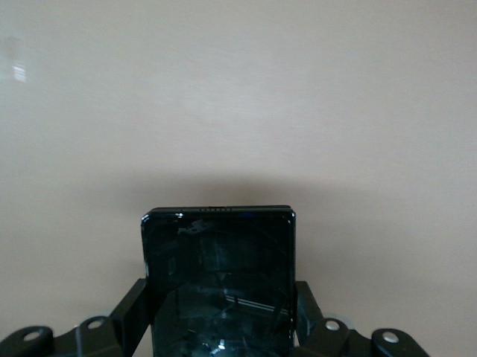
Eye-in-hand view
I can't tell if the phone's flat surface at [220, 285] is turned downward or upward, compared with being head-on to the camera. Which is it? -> Down.
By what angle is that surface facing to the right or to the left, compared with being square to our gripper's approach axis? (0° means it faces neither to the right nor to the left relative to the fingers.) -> Left by 2°.
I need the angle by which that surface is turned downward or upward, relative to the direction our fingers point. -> 0°.
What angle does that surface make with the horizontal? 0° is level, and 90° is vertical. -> 3°.
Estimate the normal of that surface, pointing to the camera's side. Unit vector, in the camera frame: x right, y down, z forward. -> (-0.05, 0.08, -1.00)
